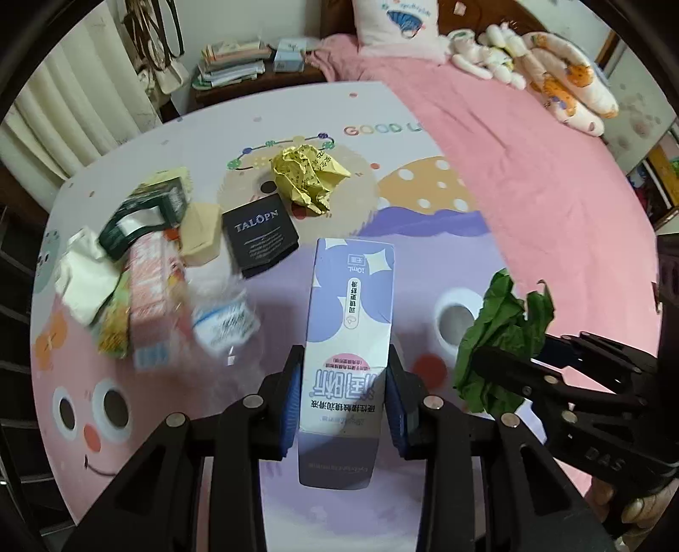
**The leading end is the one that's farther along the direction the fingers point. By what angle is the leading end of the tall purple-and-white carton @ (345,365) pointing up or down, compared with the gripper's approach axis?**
up by 61 degrees

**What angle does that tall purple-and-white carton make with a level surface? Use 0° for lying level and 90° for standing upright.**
6 degrees

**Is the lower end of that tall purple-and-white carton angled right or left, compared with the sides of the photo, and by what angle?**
left by 4 degrees

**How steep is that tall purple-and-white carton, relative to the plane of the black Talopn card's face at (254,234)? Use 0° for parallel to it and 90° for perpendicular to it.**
8 degrees

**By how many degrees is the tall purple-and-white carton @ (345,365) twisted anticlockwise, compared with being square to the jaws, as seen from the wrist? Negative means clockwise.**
-5

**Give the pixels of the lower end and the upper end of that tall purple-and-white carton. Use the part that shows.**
(335,489) and (354,239)

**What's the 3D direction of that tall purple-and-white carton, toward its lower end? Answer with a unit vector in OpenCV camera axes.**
(-0.07, 0.96, -0.27)

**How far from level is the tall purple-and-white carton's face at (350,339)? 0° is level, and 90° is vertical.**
5 degrees

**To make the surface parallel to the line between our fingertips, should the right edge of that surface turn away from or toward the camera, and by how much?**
turn it toward the camera by 1 degree

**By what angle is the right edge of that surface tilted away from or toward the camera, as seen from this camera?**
away from the camera by 5 degrees

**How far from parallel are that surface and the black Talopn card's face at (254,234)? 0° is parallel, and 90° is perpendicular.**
8 degrees

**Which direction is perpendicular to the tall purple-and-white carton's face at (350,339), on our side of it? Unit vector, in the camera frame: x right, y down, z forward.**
(0.04, -0.28, -0.96)

